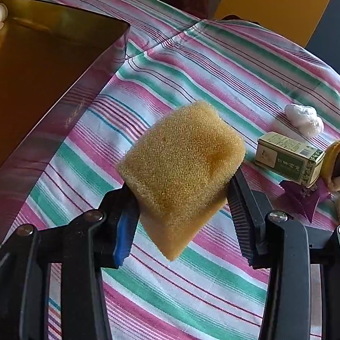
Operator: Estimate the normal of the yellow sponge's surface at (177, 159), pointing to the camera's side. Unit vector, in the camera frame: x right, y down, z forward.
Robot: x=0.03, y=-0.25, z=-0.97
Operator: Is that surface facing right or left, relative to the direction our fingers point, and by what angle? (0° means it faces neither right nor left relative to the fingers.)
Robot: 7 degrees right.
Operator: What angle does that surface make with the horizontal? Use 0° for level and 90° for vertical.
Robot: 20 degrees.
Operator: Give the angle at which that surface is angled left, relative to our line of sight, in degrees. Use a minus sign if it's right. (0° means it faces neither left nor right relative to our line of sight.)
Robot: -4
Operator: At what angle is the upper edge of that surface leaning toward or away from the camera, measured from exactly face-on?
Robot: 17 degrees away from the camera.
